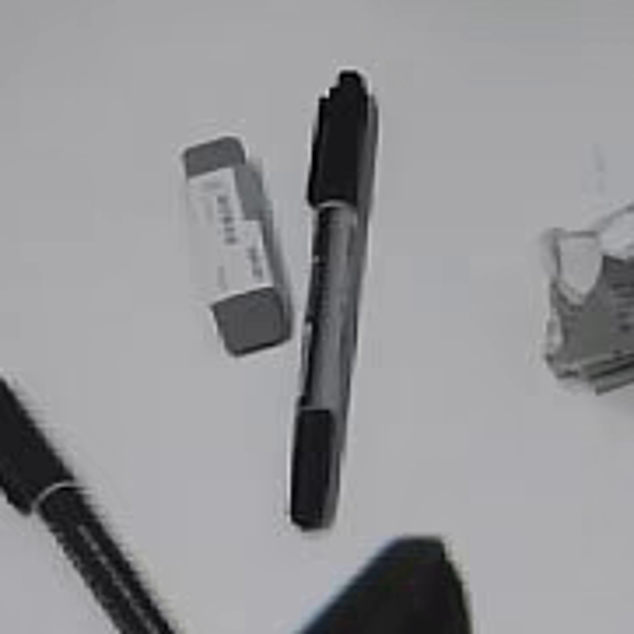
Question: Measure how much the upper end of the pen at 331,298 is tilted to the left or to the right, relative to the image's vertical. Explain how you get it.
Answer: Ends: upper 350,71; lower 312,527
Result: 5 degrees right

